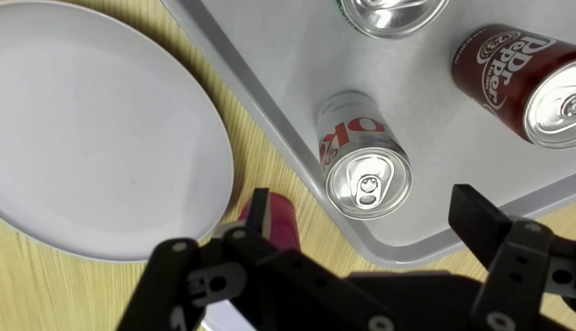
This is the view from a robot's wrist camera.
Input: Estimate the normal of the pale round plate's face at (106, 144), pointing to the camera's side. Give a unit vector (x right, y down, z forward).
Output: x=-0.04, y=0.49, z=-0.87
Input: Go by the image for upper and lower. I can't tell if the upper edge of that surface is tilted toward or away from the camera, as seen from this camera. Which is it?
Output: toward
